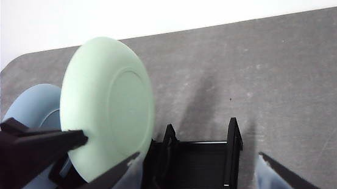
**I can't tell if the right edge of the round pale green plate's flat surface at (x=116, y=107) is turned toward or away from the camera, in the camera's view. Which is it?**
Away.

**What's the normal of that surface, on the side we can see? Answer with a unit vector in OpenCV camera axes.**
[0.90, -0.01, -0.44]

